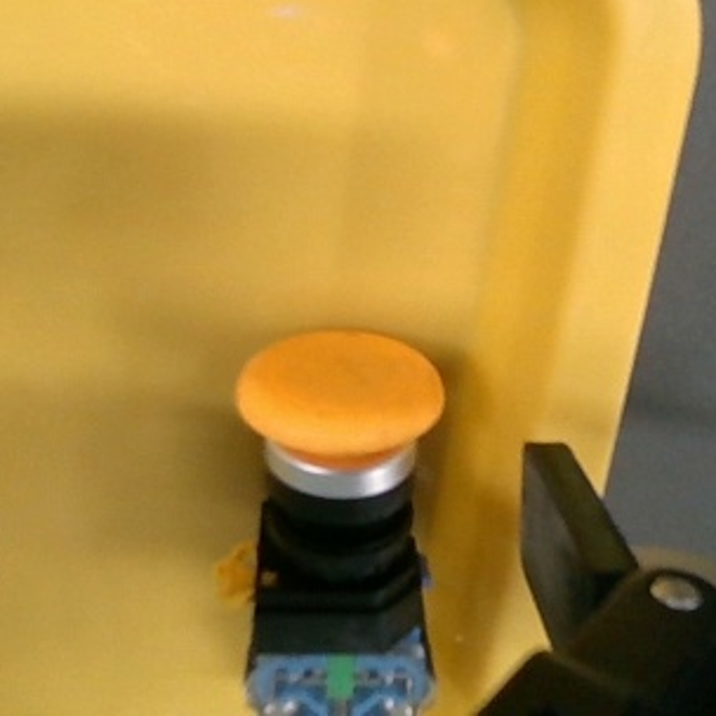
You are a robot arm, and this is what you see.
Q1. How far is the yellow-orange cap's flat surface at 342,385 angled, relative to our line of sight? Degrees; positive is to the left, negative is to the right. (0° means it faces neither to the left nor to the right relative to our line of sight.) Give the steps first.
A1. Normal (right, down, forward): [0.04, -0.78, -0.62]
Result: -3

